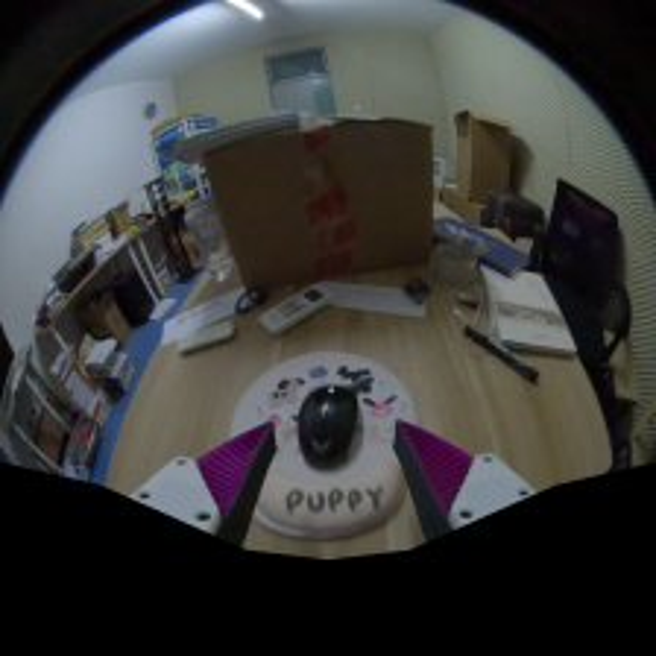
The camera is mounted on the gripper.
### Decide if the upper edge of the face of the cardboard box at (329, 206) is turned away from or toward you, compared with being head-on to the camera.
toward

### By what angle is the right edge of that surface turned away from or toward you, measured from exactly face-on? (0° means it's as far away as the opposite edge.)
away by 6 degrees

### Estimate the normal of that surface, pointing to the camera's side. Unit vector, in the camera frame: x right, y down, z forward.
x=0.10, y=0.67, z=-0.73

